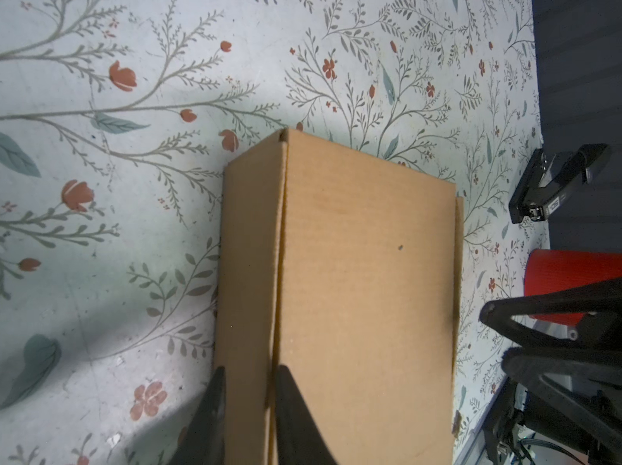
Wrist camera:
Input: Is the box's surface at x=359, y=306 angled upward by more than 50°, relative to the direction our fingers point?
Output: no
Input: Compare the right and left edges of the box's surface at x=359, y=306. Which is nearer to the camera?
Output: the left edge
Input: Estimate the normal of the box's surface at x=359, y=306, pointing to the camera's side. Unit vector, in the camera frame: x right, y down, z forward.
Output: [0.68, 0.00, -0.73]
